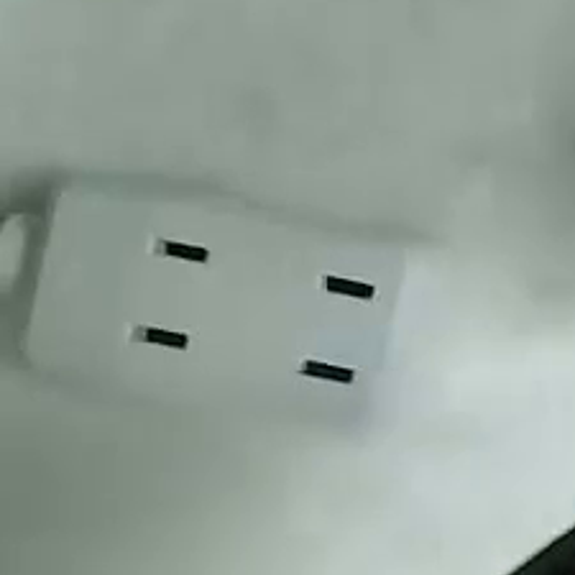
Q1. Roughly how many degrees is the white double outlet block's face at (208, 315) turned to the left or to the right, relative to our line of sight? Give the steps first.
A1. Normal (right, down, forward): x=-0.39, y=-0.15, z=-0.91
Result: 26 deg left

